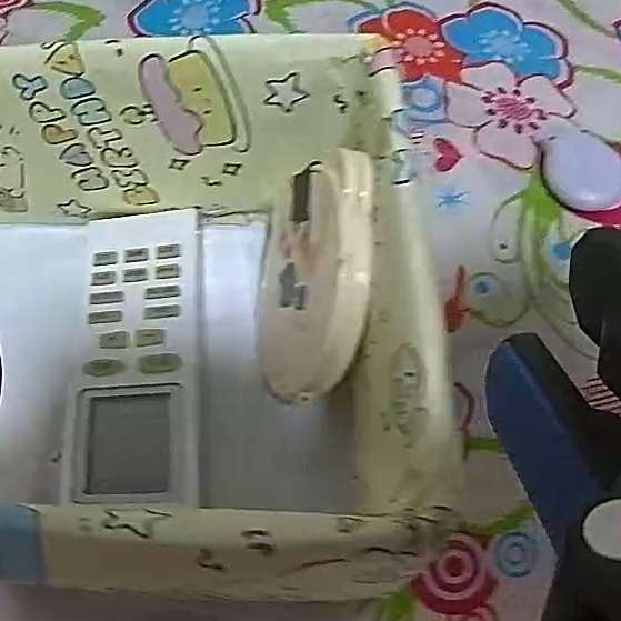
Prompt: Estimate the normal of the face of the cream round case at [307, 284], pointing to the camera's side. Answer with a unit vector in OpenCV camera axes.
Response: [-0.92, -0.08, -0.38]

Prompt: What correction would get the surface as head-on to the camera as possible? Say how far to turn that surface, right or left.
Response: turn it right by 68°

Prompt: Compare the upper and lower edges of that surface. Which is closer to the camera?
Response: the lower edge

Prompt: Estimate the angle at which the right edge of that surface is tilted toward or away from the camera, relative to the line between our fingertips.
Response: toward the camera by 74°

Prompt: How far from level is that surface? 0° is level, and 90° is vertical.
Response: 69°

